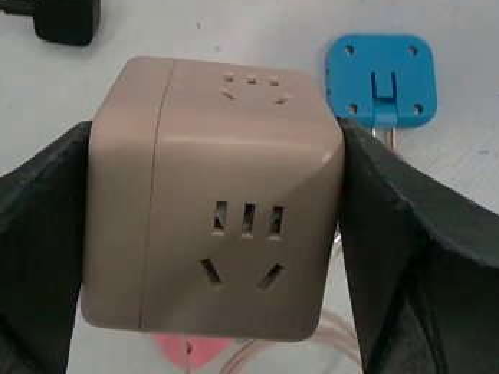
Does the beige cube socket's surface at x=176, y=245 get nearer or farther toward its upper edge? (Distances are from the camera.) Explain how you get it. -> Normal (right, down, forward): [0.04, 0.43, -0.90]
Result: Nearer
